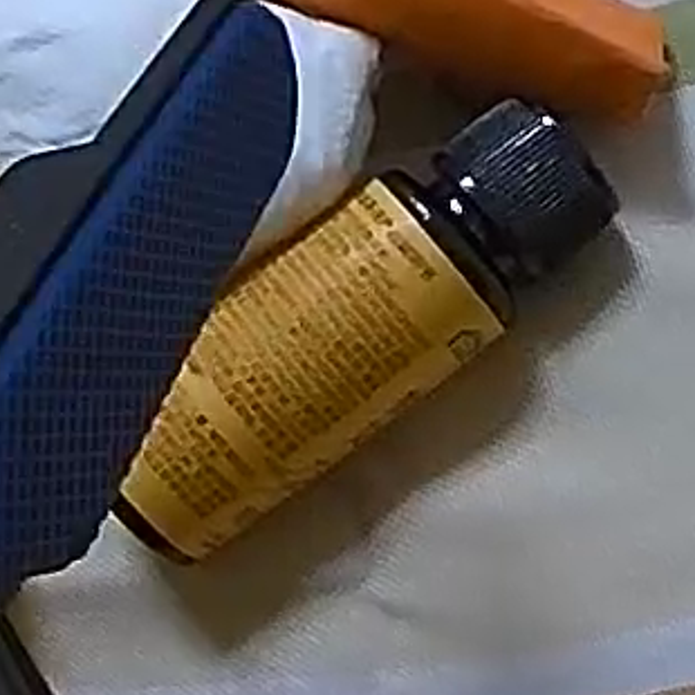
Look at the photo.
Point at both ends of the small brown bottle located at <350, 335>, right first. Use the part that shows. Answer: <572, 133> and <127, 528>
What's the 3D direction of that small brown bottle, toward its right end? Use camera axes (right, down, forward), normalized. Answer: (0.73, -0.68, 0.00)
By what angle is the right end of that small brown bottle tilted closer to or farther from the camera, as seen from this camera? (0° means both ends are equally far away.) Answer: farther by 1°
